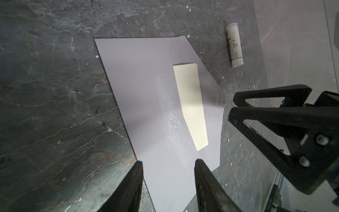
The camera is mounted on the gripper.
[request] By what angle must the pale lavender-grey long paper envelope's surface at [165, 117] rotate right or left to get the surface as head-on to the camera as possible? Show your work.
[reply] Normal (right, down, forward): [0.61, -0.08, -0.79]
Result: turn it left by 36°
